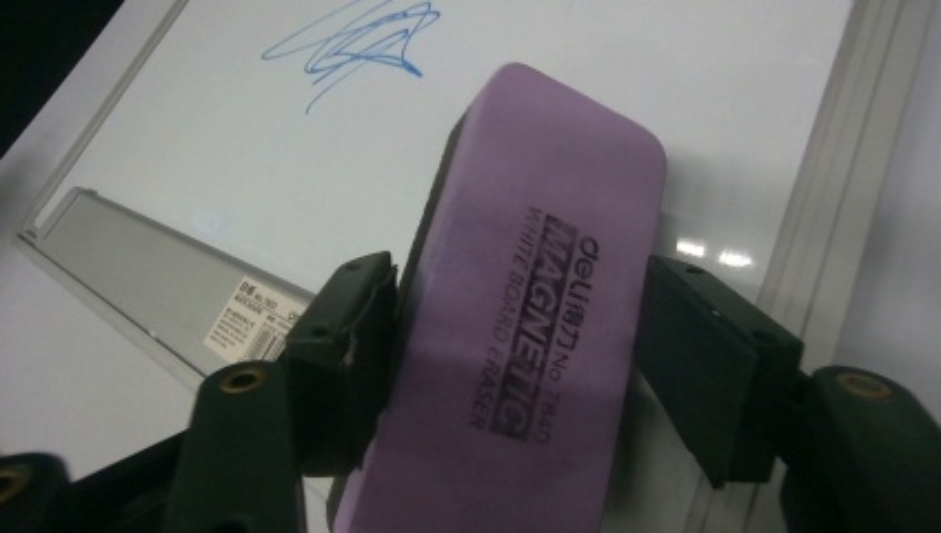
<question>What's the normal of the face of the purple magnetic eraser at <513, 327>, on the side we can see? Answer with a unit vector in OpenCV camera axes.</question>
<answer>[0.24, -0.20, -0.95]</answer>
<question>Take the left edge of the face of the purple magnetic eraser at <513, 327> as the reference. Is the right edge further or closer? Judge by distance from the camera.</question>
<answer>further</answer>
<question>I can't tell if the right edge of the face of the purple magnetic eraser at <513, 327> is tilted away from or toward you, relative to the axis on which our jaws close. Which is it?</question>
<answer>away</answer>
